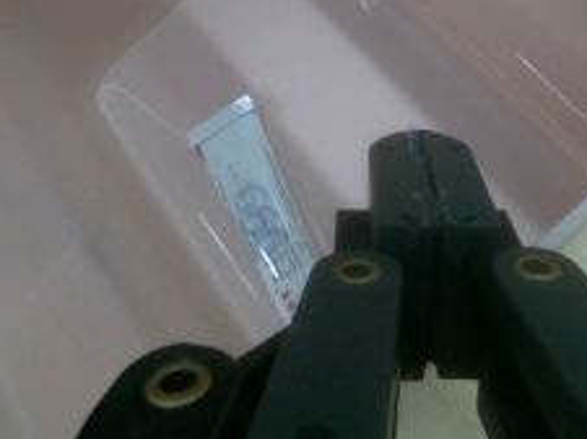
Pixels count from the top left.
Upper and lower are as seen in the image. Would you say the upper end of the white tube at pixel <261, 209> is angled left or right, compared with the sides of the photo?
left
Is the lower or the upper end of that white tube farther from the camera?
upper
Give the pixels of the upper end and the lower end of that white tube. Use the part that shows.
<215, 107> and <308, 311>
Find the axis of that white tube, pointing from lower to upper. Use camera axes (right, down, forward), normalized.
[-0.42, -0.86, 0.30]
